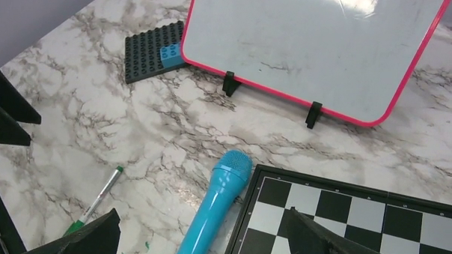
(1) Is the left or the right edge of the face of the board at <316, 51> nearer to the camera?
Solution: right
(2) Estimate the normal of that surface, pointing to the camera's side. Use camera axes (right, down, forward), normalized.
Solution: [-0.51, 0.00, -0.86]
